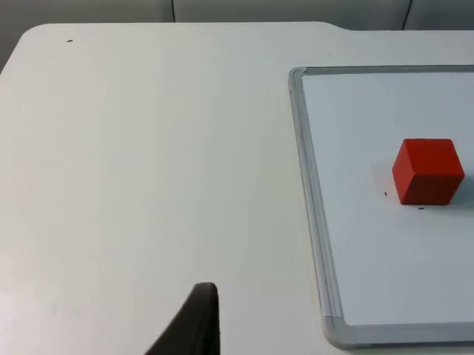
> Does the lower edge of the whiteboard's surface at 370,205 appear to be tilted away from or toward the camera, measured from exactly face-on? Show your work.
Normal (right, down, forward): x=-0.02, y=-0.67, z=-0.75
Result: Toward.
